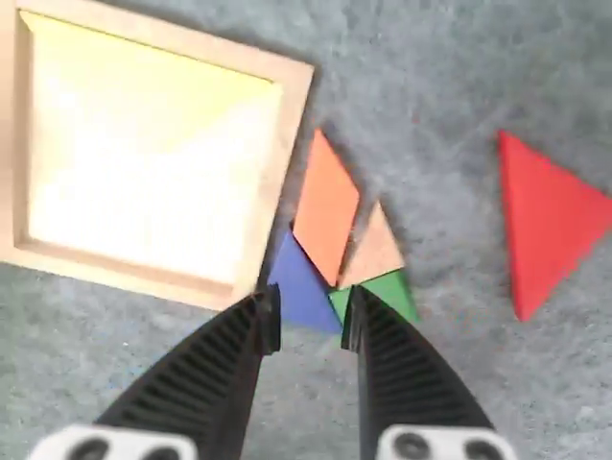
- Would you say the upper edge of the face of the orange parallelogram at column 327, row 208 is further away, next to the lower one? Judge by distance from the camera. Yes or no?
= no
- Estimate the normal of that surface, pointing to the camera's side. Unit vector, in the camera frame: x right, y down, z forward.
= x=-0.03, y=0.40, z=-0.92
